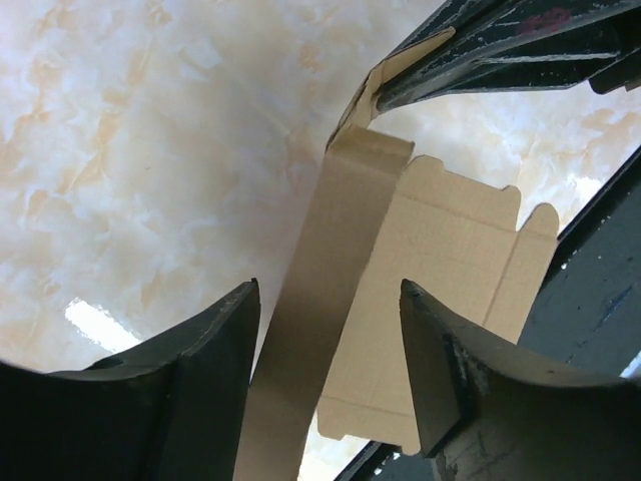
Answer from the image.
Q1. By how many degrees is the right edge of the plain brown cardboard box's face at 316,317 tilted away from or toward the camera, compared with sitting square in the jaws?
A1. 6° toward the camera.

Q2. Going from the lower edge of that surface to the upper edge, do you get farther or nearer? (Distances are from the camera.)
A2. Nearer.

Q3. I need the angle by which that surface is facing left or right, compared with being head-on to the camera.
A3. 9° left.

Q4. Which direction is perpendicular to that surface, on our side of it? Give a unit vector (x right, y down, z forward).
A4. x=-0.14, y=0.10, z=-0.98

